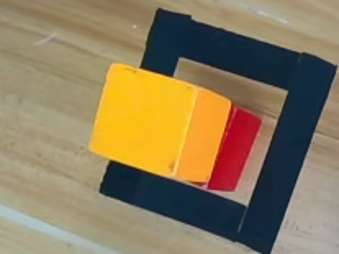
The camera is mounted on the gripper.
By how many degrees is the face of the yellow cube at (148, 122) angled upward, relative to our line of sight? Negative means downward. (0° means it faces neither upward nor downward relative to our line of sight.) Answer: 10
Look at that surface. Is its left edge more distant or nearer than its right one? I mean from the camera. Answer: more distant
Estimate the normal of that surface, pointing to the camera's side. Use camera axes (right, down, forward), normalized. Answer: x=-0.40, y=-0.15, z=-0.91
